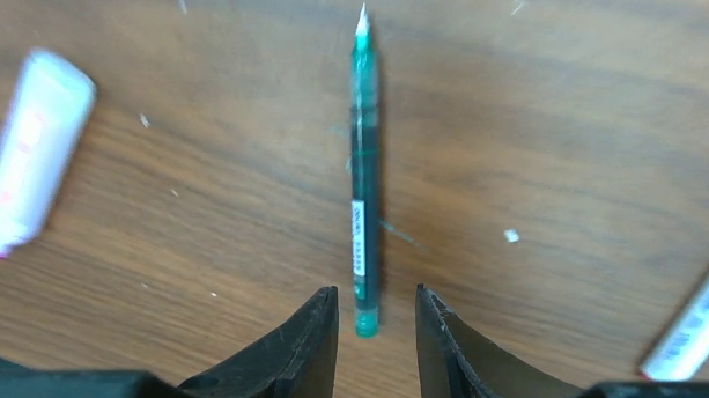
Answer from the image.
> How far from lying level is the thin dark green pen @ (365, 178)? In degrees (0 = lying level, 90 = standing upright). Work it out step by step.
Ends: upper (365, 5); lower (364, 337)
Axis, lower to upper (right, down, forward): (0.00, -0.97, -0.25)
Up: (-0.22, 0.27, -0.94)
Result: 2°.
